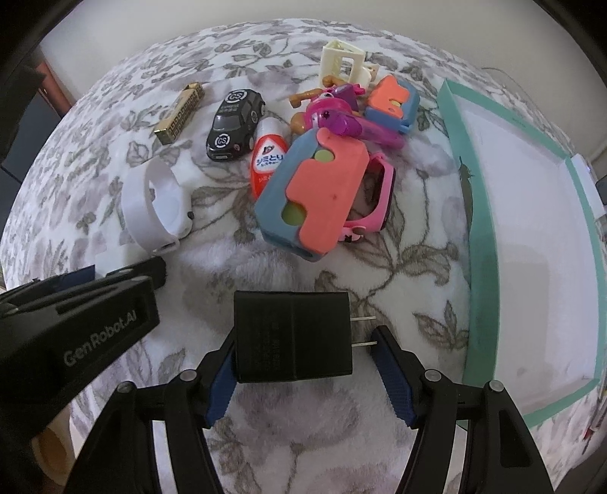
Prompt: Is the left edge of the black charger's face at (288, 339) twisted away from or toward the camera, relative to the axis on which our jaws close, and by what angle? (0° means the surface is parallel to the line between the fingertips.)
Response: 4 degrees toward the camera

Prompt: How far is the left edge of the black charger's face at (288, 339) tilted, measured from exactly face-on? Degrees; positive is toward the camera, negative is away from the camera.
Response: 0

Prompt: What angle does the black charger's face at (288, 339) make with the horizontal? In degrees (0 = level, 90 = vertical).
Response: 6 degrees

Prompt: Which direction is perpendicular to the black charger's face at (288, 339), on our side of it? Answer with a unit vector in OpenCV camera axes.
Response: x=0.06, y=-0.36, z=-0.93

